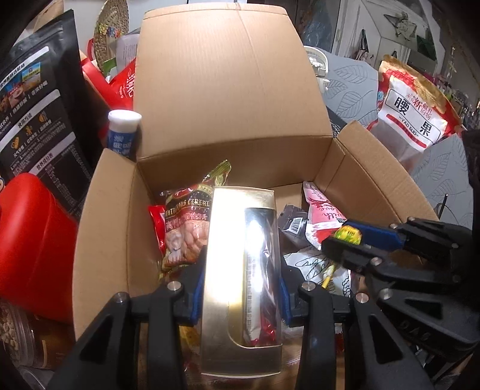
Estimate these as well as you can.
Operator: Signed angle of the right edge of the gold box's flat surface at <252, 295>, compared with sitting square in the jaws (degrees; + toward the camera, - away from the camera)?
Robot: -12
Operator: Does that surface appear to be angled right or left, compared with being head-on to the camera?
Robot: Right
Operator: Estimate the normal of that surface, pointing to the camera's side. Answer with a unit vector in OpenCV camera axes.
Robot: [0.23, -0.53, -0.82]
